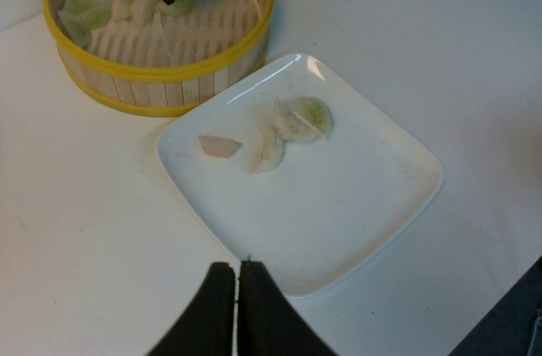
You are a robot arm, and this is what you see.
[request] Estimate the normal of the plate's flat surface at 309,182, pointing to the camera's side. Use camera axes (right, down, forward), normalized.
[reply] x=0.12, y=-0.49, z=-0.86
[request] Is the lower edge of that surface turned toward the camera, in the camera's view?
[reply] Yes
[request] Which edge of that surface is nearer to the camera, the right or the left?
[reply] The left edge
